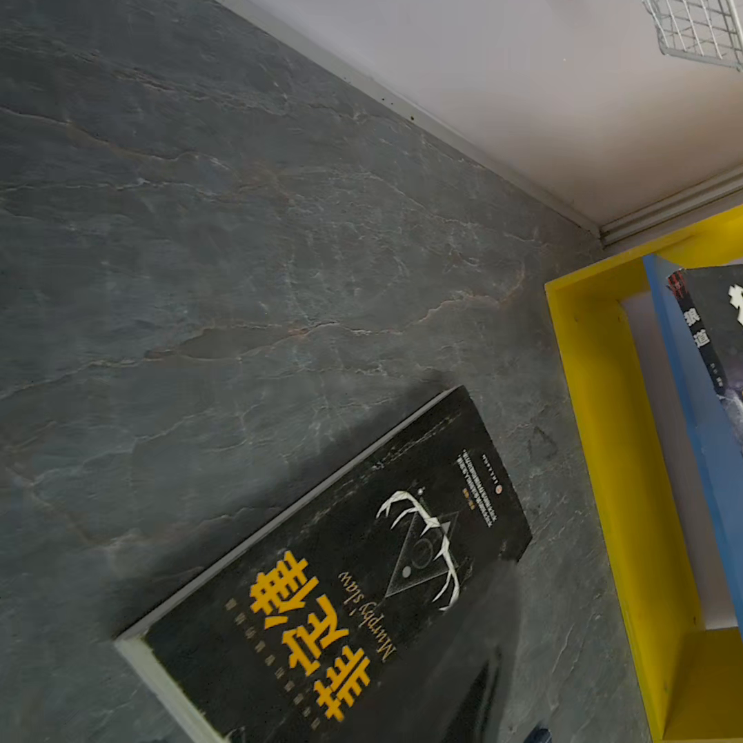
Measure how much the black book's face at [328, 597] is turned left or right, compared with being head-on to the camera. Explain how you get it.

Normal (right, down, forward): x=0.61, y=-0.18, z=-0.77
Result: 35° right

